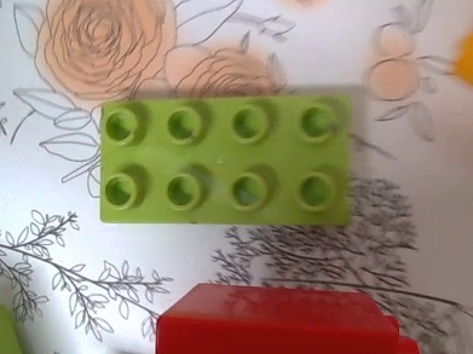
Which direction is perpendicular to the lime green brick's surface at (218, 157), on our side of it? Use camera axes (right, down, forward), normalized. x=-0.22, y=-0.08, z=-0.97
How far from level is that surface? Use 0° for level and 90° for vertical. 1°.
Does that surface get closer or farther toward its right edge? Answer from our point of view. Closer.
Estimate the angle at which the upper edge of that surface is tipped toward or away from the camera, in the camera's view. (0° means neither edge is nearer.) 7° away from the camera.
